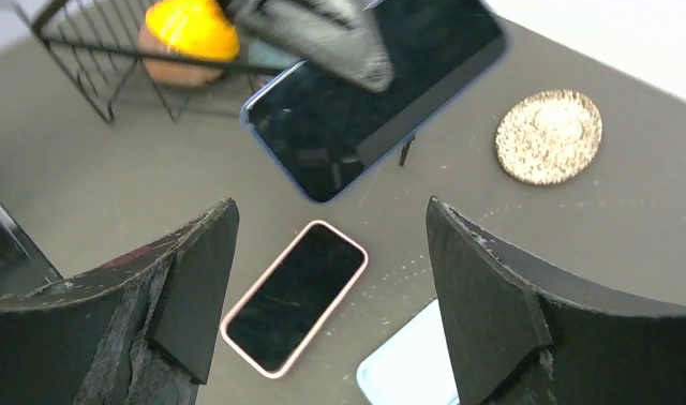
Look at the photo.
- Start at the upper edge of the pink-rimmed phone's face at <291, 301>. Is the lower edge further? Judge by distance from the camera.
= no
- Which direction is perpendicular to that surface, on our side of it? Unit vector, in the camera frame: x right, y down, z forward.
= (0.01, -0.49, -0.87)
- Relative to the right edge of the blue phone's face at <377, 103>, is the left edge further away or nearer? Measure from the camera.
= nearer
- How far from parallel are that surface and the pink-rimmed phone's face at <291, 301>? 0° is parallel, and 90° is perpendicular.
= 41°
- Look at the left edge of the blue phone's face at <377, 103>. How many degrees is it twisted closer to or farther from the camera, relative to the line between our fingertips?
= closer to the camera by 5°
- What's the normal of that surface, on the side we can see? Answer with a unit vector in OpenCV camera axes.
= (0.11, 0.19, -0.98)
